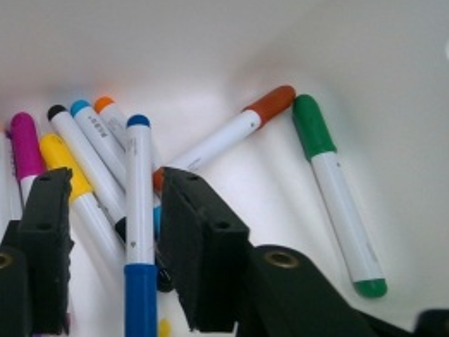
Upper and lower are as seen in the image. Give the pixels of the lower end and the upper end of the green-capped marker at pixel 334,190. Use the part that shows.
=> 374,297 and 299,95
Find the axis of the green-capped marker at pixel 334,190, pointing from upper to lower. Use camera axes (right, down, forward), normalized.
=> (0.24, 0.93, -0.27)
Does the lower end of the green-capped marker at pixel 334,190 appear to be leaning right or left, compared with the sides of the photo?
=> right
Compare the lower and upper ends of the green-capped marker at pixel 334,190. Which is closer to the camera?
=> the lower end
